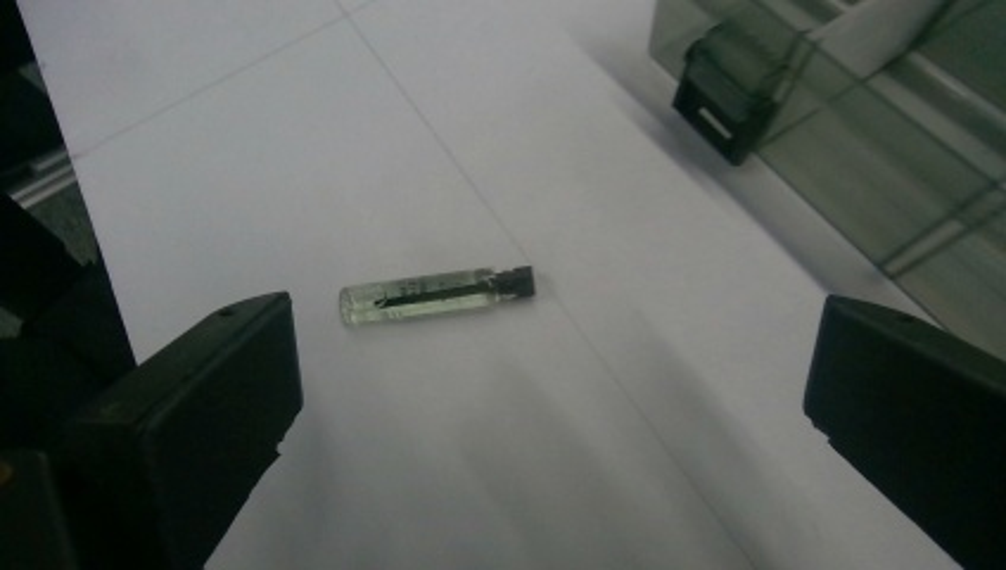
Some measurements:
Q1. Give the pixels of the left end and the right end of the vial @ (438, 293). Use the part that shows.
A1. (340, 307) and (533, 280)

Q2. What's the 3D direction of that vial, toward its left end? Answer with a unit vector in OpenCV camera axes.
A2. (-0.99, 0.14, 0.06)

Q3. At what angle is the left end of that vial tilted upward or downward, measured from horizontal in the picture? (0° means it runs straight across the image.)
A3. downward by 8°

